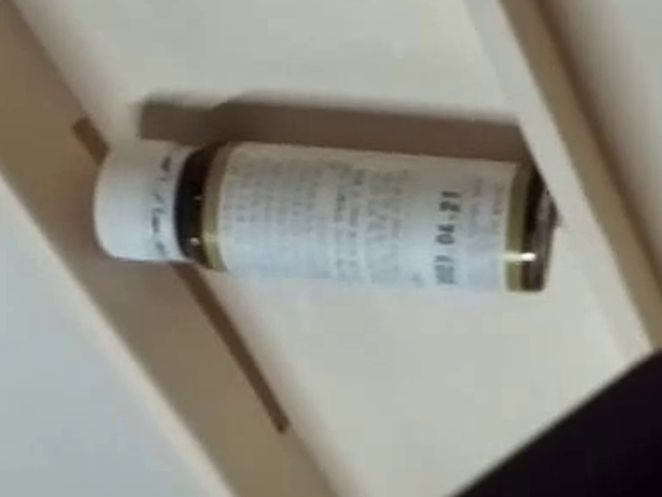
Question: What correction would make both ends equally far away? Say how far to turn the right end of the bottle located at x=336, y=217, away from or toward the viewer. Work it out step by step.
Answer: Ends: right x=553, y=236; left x=94, y=196
Axis, left to right (right, down, forward): x=0.96, y=0.10, z=-0.25
Result: turn it away from the viewer by 15 degrees

